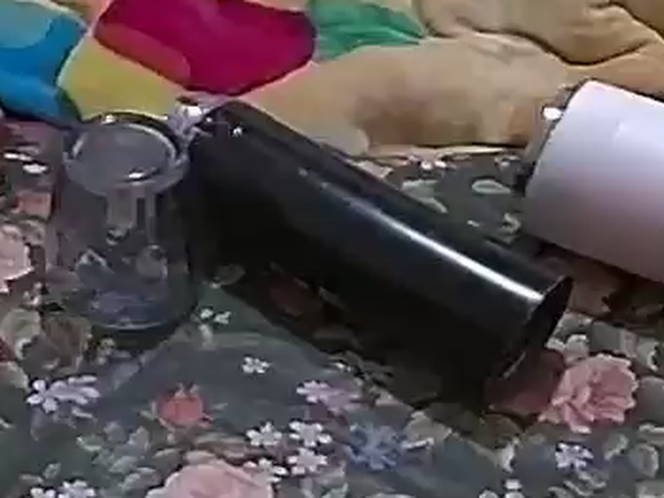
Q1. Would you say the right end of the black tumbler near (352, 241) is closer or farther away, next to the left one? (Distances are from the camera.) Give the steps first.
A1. Ends: right (540, 352); left (169, 117)
Axis, left to right (right, down, forward): (0.76, 0.53, -0.37)
Result: Closer.

